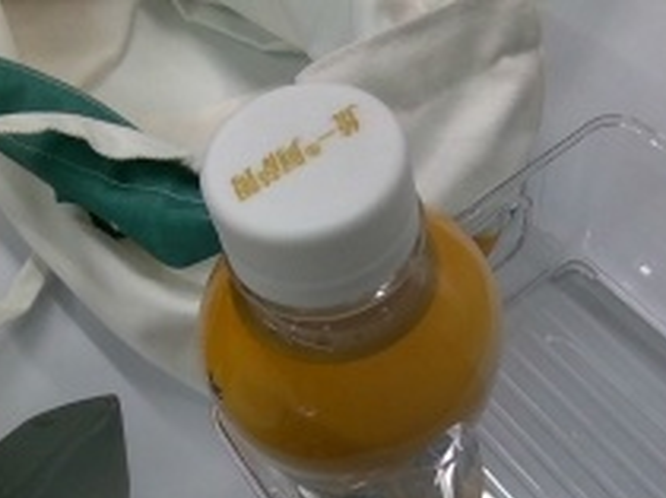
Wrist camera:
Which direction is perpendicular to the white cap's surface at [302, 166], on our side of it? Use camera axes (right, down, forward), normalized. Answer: x=-0.14, y=-0.56, z=-0.81
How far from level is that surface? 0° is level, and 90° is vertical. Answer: 2°
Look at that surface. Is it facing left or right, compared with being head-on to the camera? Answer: left
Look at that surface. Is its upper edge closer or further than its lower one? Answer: further
